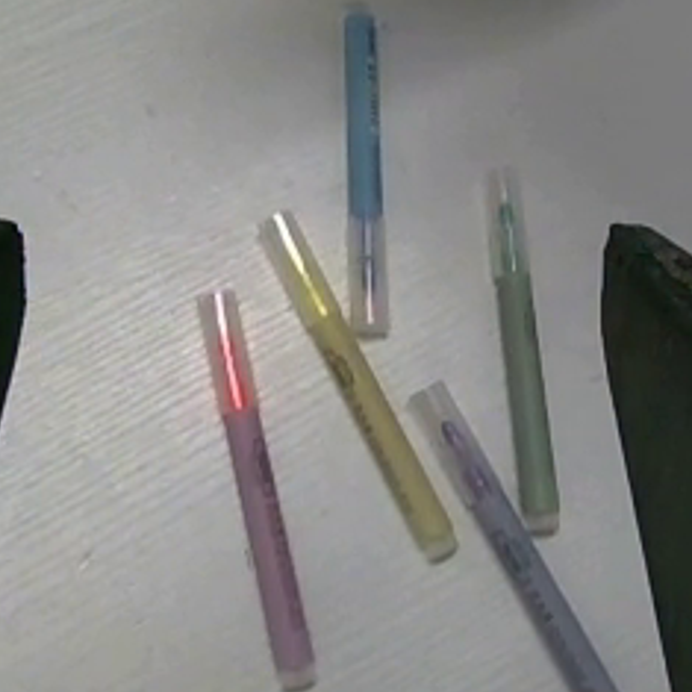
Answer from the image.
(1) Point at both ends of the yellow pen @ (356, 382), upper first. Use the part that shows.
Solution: (270, 217) and (447, 557)
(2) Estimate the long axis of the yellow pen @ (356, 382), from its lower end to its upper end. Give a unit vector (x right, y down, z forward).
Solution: [-0.46, -0.87, 0.16]
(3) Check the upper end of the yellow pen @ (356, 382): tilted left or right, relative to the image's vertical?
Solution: left
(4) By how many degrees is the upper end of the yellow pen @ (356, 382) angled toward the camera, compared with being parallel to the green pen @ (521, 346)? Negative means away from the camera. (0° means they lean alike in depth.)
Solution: 3
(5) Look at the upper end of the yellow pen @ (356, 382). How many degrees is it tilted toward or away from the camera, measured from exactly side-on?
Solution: 8° away
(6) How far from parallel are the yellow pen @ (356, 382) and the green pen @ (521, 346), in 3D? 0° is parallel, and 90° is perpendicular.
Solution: 24°
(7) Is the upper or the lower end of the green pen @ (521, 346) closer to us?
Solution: lower
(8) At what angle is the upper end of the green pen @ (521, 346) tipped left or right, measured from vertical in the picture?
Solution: 7° left
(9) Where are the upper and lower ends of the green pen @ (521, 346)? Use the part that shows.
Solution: (499, 169) and (543, 534)
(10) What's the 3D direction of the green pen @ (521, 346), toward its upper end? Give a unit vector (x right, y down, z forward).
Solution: [-0.06, -0.97, 0.22]
